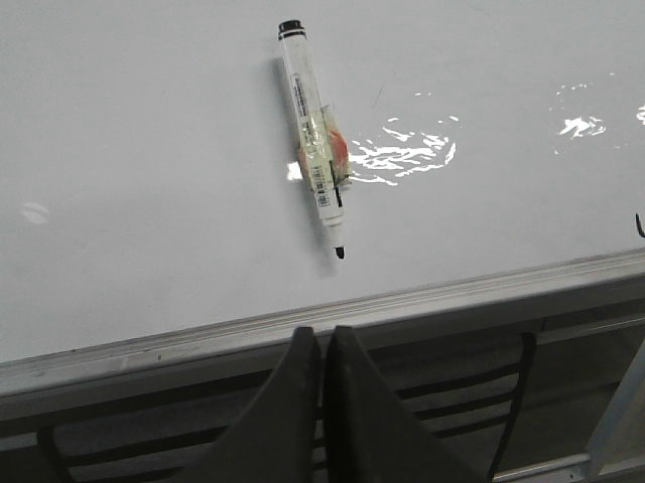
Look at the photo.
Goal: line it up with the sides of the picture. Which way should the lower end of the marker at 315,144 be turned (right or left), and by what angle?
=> Turn it 12° left.
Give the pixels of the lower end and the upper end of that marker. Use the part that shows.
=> 340,258 and 288,20
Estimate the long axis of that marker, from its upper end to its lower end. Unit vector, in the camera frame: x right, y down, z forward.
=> x=0.21, y=0.95, z=0.21
